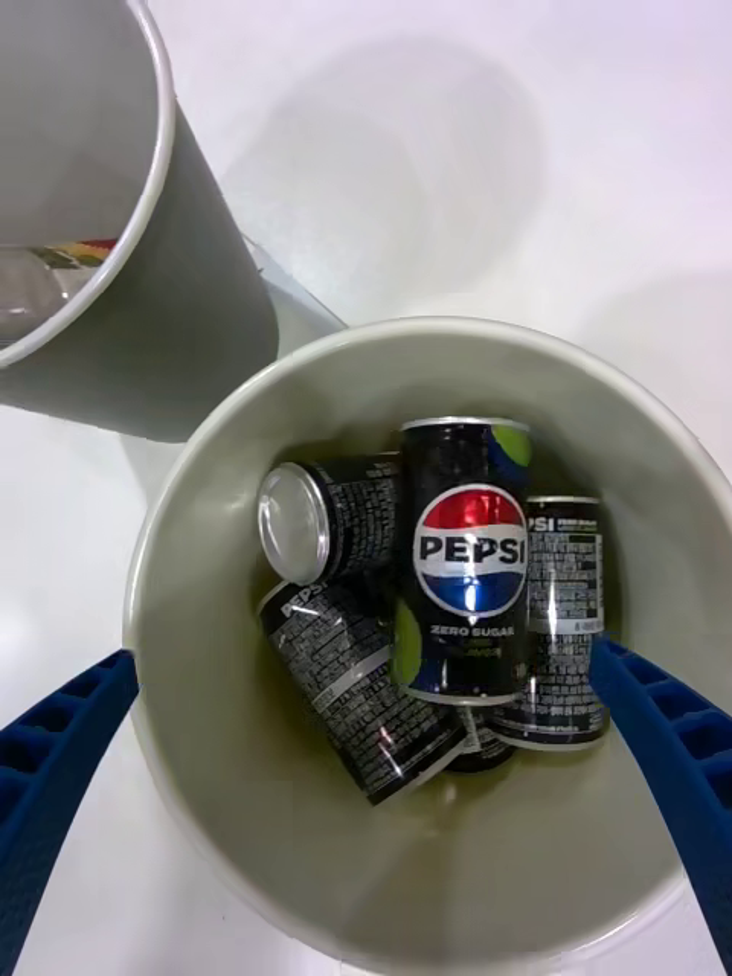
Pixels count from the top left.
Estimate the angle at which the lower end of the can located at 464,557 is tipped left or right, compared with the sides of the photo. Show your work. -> Ends: lower 467,705; upper 460,417
Result: 2 degrees right
